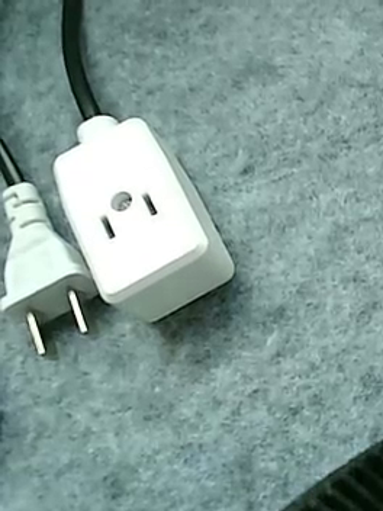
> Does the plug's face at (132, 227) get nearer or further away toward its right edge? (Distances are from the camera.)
Nearer.
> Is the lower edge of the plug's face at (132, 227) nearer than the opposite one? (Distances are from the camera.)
Yes.
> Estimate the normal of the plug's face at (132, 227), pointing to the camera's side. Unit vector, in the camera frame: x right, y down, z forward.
(-0.44, -0.40, -0.80)
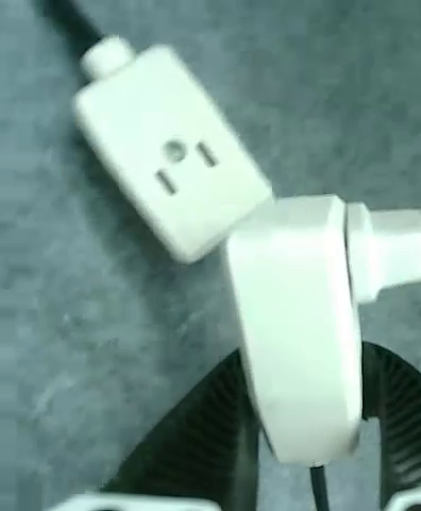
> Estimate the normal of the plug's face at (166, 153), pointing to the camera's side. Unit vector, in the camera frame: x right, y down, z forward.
(-0.04, 0.06, -1.00)
